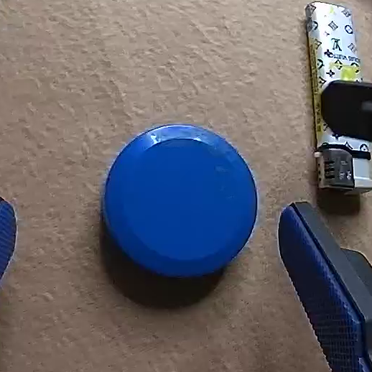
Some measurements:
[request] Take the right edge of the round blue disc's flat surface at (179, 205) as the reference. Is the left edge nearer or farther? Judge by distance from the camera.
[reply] Nearer.
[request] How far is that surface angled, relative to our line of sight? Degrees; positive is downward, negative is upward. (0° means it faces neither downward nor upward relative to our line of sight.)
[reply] -6
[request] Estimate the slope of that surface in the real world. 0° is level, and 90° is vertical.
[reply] 4°.
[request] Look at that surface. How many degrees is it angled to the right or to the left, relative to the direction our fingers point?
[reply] 8° to the right.
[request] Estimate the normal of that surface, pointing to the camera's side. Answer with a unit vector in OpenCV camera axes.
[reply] x=0.20, y=-0.15, z=-0.97
